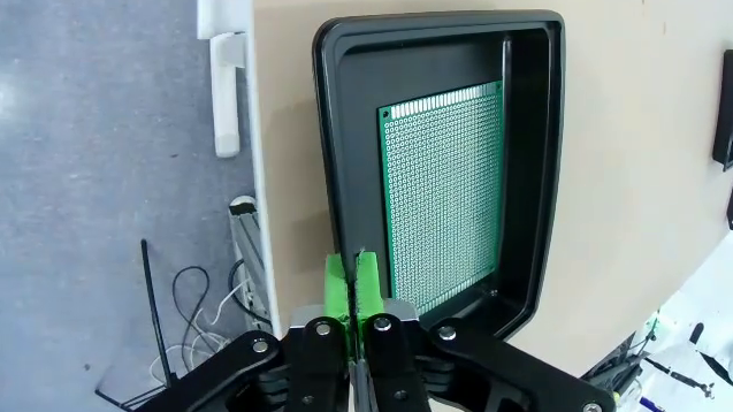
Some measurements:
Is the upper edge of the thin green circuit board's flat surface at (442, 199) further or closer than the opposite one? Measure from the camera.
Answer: closer
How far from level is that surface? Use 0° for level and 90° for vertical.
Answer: 4°
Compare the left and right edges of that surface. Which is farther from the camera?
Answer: the right edge
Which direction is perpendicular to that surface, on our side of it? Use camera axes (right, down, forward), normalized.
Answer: [0.52, 0.36, -0.78]
